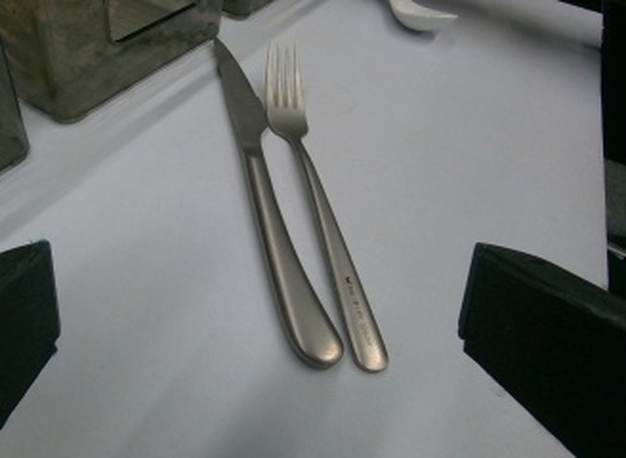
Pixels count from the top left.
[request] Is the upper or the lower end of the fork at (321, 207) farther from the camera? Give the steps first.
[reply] Ends: lower (378, 371); upper (265, 47)
Axis, upper to lower (right, down, forward): (0.24, 0.78, -0.57)
Result: Upper
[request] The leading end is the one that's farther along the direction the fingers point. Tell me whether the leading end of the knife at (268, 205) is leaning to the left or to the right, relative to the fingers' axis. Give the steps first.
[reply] Ends: upper (221, 37); lower (313, 370)
Axis, lower to upper (right, down, forward): (-0.26, -0.77, 0.58)
Fingers: (-0.20, -0.30, 0.93)
Result: Left
